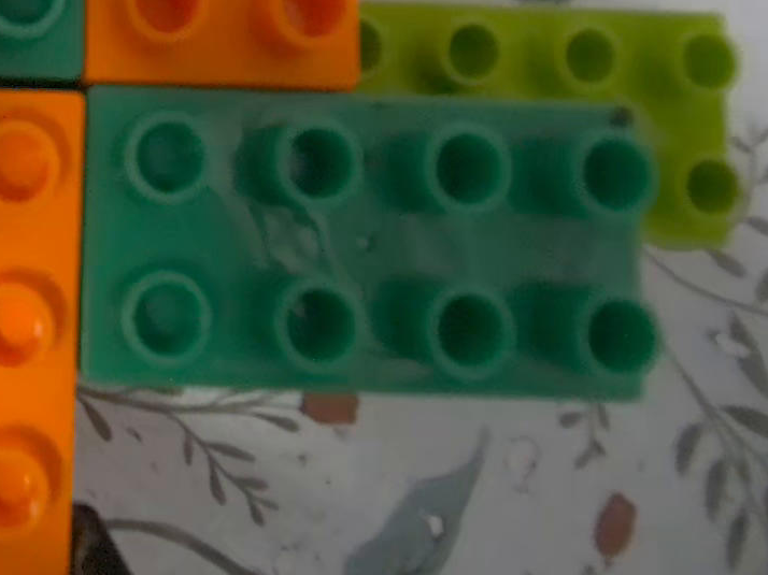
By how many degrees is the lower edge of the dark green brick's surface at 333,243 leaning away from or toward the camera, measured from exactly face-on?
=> away from the camera by 6 degrees
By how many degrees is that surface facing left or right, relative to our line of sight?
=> right by 29 degrees
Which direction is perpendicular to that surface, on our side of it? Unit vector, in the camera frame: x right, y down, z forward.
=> [0.53, 0.14, -0.84]
